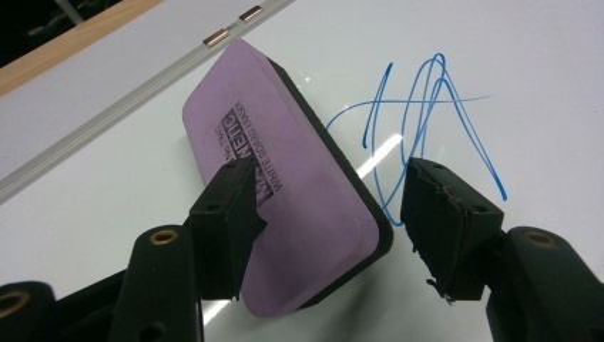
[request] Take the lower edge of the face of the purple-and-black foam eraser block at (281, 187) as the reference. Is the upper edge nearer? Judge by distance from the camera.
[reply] No
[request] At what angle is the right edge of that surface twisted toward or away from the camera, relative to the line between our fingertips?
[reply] Toward by 38 deg
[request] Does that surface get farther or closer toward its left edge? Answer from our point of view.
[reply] Farther
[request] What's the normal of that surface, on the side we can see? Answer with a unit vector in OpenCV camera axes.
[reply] [-0.61, -0.16, -0.78]
